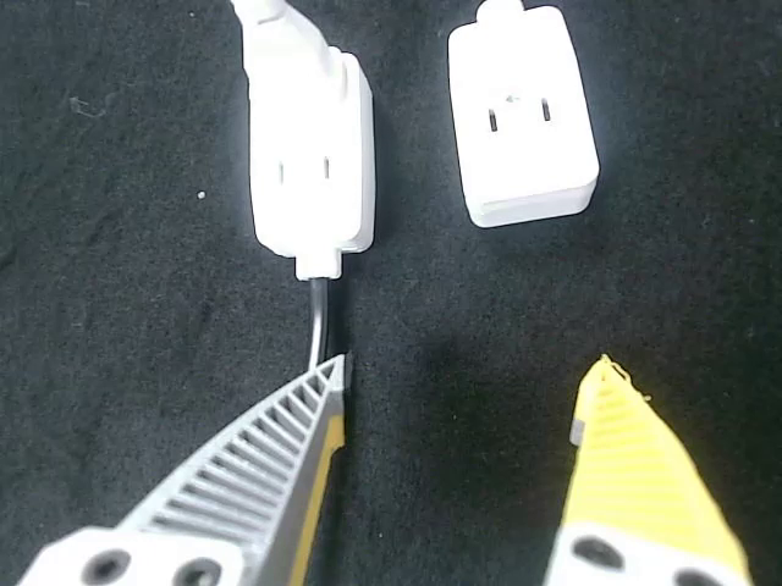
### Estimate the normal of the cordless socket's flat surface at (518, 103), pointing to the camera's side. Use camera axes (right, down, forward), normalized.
x=-0.19, y=-0.22, z=-0.96

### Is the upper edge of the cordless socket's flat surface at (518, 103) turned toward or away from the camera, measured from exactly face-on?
Away from the camera.

